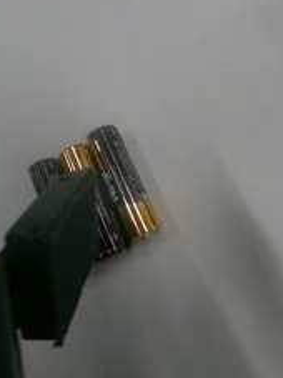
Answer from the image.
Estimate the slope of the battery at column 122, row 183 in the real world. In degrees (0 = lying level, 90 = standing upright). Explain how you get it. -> Ends: lower column 148, row 236; upper column 96, row 129
Axis, upper to lower (right, down, forward): x=0.43, y=0.88, z=-0.21
Up: x=-0.17, y=-0.19, z=-0.97
Result: 2°
